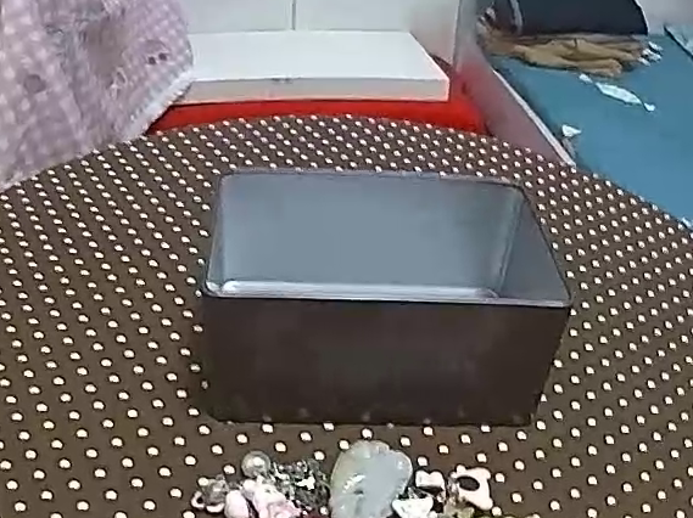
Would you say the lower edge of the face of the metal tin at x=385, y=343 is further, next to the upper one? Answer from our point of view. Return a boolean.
True
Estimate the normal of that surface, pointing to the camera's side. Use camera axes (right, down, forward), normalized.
x=0.06, y=0.59, z=-0.81
